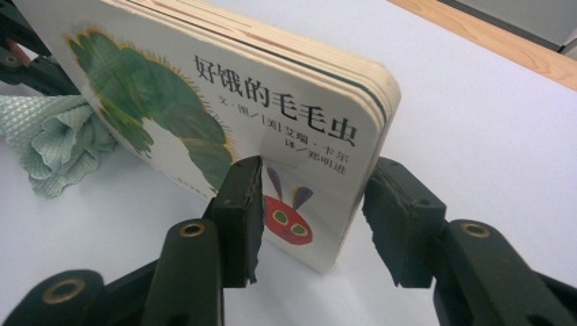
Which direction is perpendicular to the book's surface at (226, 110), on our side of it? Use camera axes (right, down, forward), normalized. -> (-0.54, 0.65, -0.54)
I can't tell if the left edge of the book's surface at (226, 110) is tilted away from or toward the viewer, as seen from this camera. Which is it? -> away
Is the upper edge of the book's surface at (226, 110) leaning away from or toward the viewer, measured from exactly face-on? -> toward
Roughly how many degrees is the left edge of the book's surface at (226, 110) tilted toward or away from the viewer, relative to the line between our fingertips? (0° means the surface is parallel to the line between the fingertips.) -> 33 deg away
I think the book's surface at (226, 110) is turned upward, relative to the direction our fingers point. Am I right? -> no
